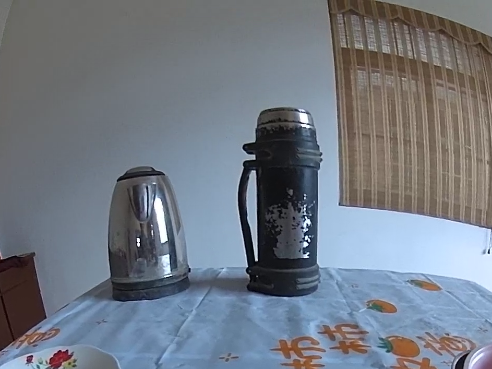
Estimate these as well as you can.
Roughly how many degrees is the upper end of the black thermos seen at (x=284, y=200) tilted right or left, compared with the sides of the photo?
4 deg right
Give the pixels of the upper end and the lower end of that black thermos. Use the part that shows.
(x=289, y=106) and (x=277, y=296)
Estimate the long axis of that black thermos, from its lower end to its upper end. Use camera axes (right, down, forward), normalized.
(0.04, -1.00, 0.03)
